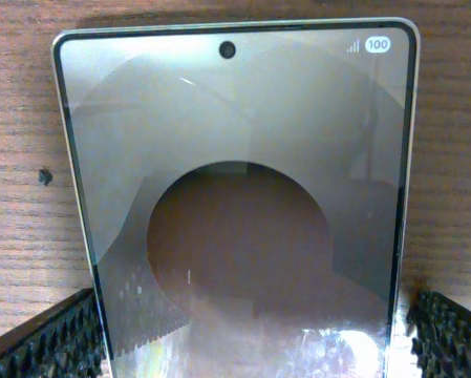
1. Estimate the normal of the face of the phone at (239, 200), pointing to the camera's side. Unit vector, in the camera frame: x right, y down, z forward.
(-0.13, 0.31, -0.94)
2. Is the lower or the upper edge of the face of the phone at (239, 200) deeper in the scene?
The lower edge.
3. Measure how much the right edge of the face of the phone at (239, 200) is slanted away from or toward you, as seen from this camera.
Toward me by 7°.
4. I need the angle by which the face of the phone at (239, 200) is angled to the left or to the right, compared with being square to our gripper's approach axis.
To the left by 2°.
